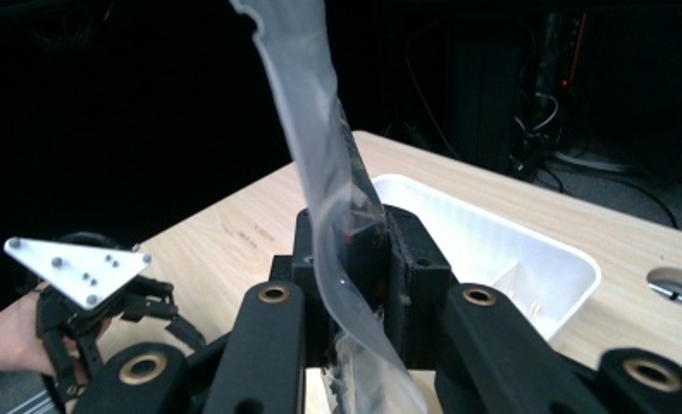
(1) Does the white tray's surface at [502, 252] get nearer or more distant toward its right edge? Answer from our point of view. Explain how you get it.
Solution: Normal (right, down, forward): x=-0.78, y=0.39, z=-0.49
Result: Nearer.
